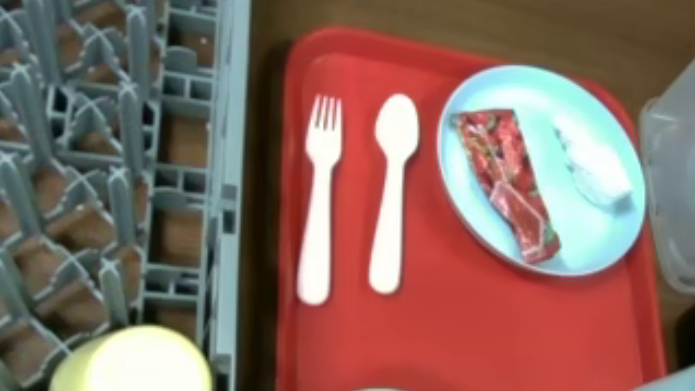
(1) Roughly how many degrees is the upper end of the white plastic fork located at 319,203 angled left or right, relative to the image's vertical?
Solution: 4° right.
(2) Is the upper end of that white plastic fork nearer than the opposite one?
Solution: No.
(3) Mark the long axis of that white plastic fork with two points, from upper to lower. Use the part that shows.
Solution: 327,96 and 312,305
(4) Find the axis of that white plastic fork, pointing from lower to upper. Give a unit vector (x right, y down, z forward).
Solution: (0.06, -0.87, 0.48)
